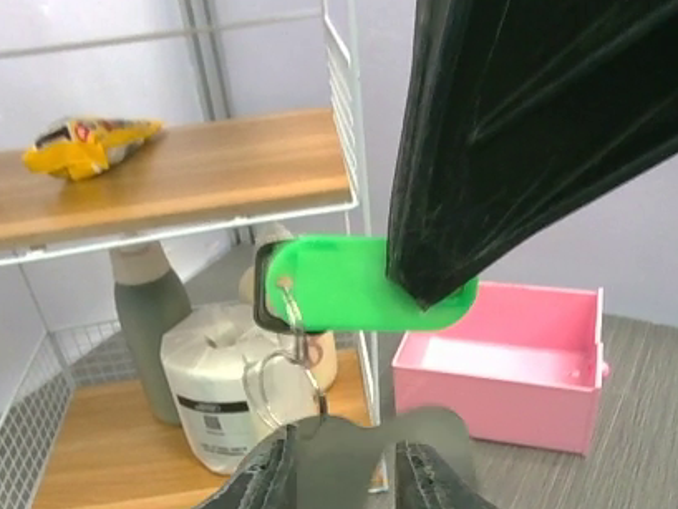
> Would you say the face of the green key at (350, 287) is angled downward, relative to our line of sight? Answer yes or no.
yes
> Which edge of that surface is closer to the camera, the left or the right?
left
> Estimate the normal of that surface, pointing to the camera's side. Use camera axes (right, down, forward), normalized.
x=0.14, y=0.25, z=-0.96
